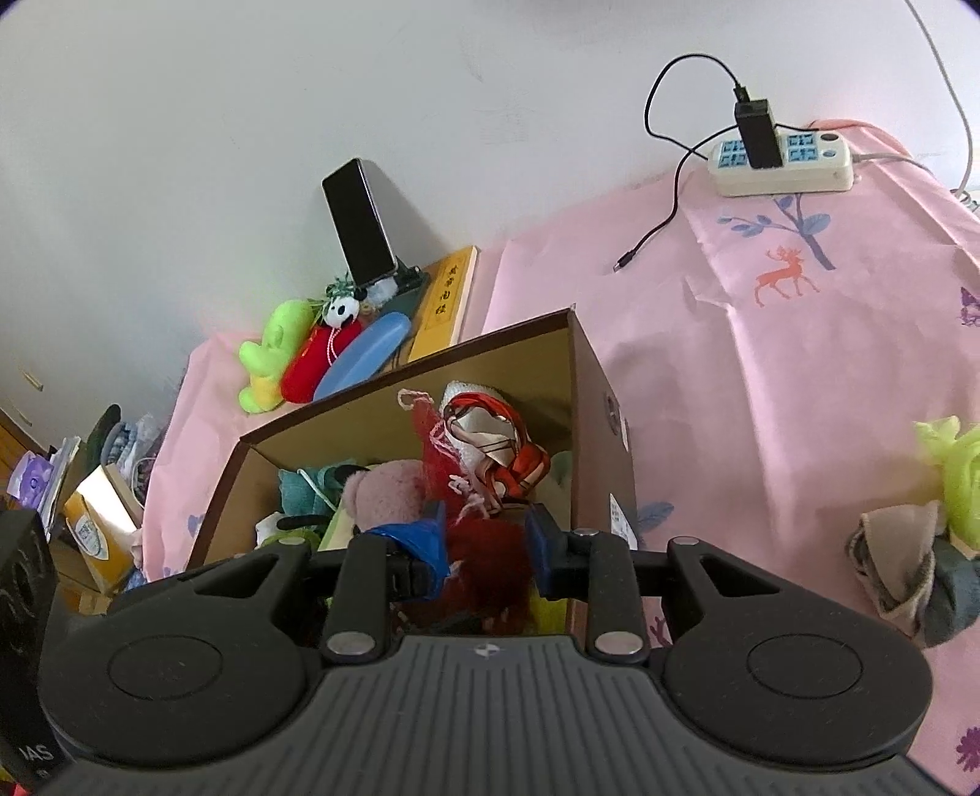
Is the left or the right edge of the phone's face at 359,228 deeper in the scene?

Left.

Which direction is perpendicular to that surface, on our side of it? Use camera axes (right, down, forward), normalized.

[-0.37, 0.37, -0.85]

